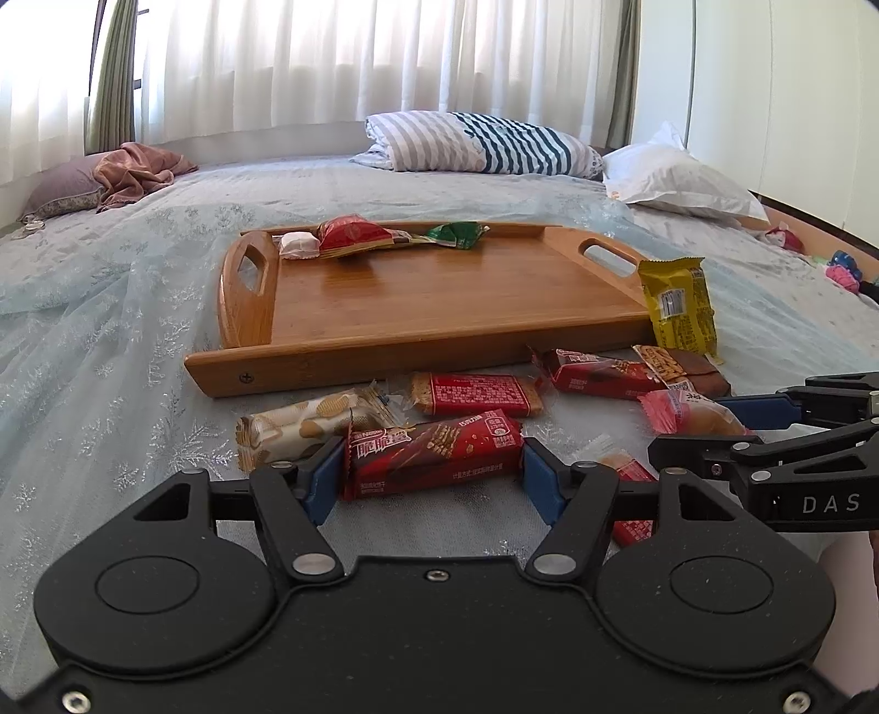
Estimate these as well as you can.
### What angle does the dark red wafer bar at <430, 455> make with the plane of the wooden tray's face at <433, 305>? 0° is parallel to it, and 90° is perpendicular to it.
4°

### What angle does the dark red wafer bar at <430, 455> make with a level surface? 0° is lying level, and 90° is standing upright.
4°

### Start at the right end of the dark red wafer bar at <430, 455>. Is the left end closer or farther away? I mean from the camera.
closer

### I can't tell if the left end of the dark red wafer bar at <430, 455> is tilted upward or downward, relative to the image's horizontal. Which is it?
down

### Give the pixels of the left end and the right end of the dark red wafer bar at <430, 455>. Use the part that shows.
<337, 467> and <522, 440>

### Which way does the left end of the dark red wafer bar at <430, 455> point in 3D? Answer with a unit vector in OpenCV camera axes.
(-0.98, 0.11, -0.19)

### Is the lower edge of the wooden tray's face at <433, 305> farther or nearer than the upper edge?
nearer

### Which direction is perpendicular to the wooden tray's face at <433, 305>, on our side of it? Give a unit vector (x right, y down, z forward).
(0.07, -0.85, -0.52)

